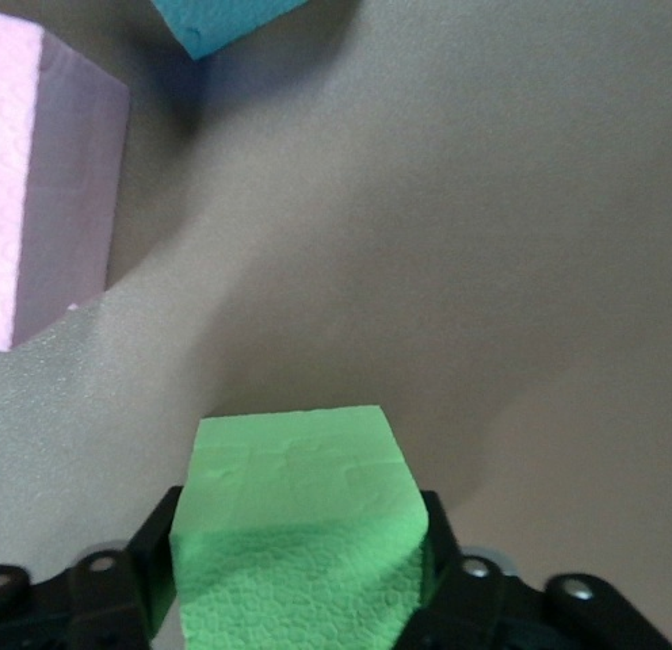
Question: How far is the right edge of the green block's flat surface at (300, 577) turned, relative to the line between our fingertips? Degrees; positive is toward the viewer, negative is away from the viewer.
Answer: -7

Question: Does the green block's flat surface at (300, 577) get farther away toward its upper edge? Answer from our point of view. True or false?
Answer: False

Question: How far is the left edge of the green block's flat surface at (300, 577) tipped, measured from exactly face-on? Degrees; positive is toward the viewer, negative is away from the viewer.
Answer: 4

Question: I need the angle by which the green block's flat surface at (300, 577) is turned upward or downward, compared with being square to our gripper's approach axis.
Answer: 3° down

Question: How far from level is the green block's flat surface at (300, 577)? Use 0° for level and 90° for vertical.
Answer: 7°

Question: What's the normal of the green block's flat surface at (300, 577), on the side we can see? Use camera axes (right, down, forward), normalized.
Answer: (0.12, 0.13, -0.98)

